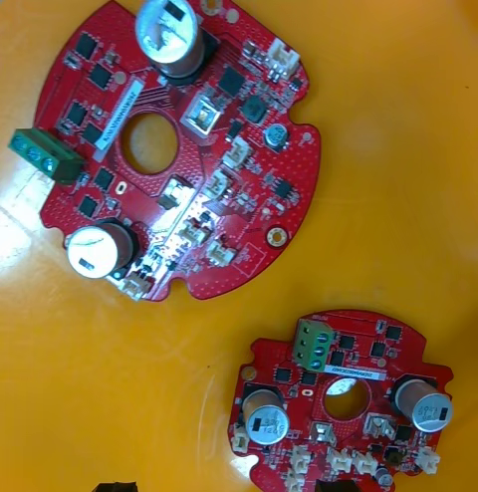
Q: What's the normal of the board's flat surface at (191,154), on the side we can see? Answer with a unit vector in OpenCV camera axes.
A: [-0.08, 0.11, -0.99]
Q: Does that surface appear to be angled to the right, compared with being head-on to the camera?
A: No
